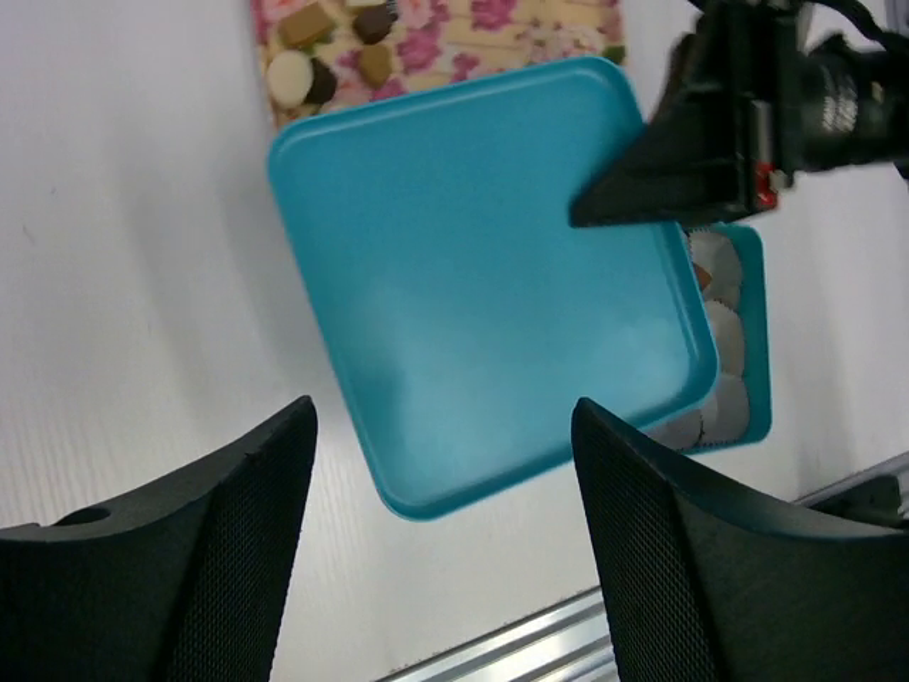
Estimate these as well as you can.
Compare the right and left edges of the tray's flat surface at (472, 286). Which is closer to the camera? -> the left edge
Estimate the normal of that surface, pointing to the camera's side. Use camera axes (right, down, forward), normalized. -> x=0.24, y=-0.04, z=-0.97
